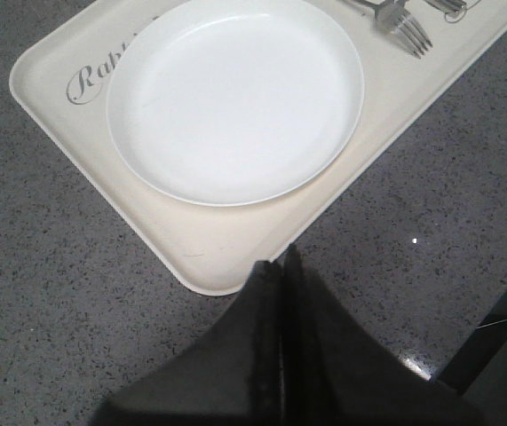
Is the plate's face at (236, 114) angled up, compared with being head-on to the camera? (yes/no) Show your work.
Normal (right, down, forward): x=-0.15, y=-0.35, z=-0.92
Result: Yes
